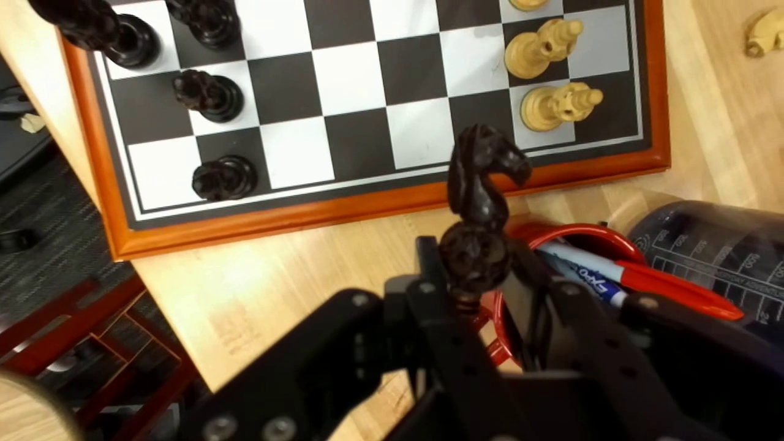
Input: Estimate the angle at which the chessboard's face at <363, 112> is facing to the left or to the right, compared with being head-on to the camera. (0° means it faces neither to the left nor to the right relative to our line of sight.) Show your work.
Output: Normal (right, down, forward): (0.08, 0.15, -0.99)
Result: 1 degree to the right
